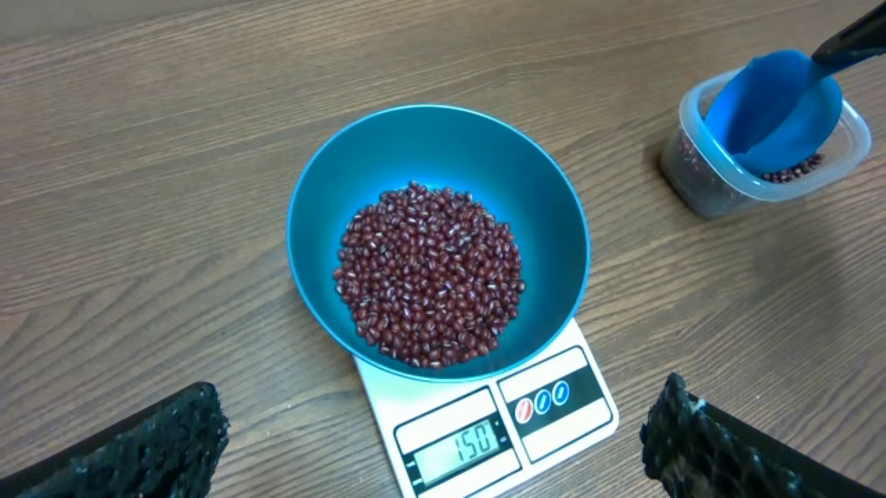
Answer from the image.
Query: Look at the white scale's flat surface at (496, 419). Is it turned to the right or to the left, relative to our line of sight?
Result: Right
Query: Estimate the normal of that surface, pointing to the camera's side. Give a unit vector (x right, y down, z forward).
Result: (0.18, -0.31, -0.93)
